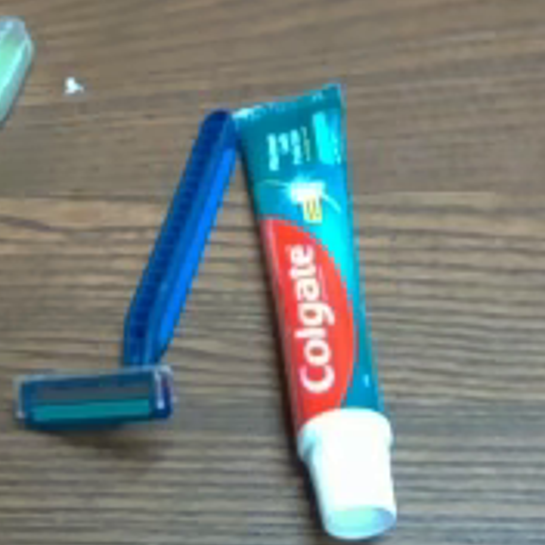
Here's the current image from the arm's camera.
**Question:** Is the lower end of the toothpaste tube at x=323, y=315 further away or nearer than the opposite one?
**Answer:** Nearer

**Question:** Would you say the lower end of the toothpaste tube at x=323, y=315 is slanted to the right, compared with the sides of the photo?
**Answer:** Yes

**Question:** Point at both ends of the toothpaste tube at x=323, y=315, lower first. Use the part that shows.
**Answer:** x=359, y=539 and x=286, y=93

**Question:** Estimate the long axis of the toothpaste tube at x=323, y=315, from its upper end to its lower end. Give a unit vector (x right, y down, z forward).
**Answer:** x=0.10, y=0.75, z=-0.65

